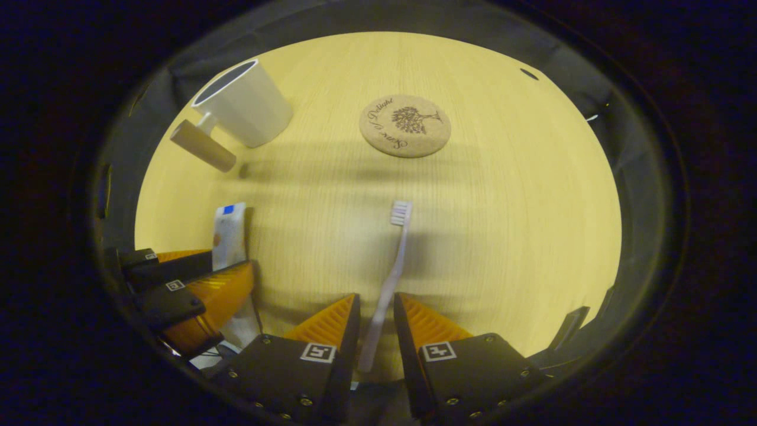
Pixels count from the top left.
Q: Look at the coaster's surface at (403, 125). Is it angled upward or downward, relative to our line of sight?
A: Up
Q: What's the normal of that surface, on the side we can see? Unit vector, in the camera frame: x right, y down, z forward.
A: x=-0.02, y=-0.18, z=-0.98
